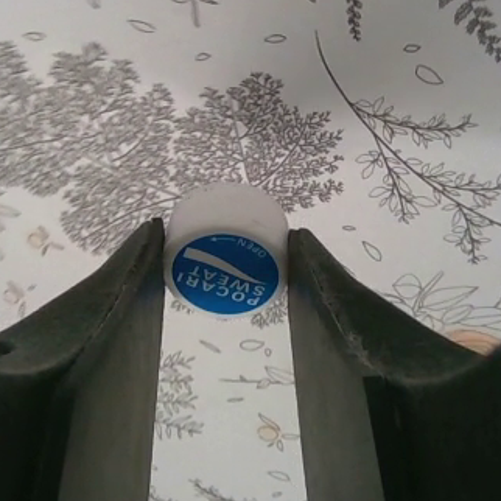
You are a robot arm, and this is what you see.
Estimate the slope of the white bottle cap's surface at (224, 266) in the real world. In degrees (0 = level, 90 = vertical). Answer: 9°
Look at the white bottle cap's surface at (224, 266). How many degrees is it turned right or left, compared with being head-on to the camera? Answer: 2° left
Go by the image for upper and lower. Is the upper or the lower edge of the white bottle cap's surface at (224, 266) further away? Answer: the lower edge
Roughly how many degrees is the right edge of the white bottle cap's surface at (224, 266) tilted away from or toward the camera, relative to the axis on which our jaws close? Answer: 1° toward the camera
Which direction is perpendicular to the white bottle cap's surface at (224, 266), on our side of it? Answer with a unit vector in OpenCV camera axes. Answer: [0.01, 0.63, -0.78]
